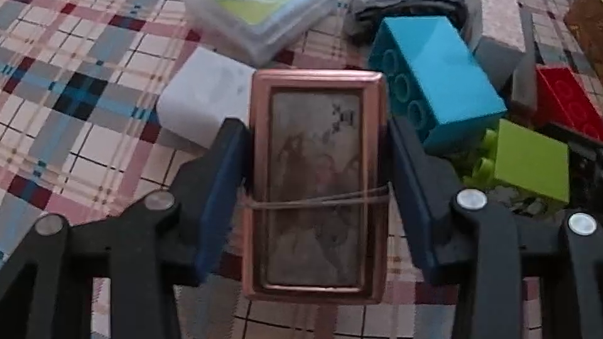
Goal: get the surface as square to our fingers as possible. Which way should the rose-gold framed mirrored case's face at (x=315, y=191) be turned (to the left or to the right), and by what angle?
Turn it to the right by 2°.
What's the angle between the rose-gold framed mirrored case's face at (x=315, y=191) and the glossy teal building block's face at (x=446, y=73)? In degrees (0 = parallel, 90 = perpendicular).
29°.
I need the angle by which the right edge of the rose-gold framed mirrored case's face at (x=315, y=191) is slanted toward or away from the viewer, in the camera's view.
Toward the viewer by 1°.
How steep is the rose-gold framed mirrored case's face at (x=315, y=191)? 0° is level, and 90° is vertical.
29°.
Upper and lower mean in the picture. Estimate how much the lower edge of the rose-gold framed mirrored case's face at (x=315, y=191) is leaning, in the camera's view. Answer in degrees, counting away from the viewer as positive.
4
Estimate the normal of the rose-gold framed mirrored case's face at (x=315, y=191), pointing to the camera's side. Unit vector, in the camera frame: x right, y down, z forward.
x=-0.05, y=0.01, z=-1.00
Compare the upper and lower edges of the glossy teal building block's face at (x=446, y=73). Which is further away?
The upper edge.
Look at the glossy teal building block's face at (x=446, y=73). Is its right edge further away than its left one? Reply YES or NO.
YES
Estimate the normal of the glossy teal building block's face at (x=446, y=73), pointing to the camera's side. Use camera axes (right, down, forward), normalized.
x=0.14, y=-0.44, z=-0.88
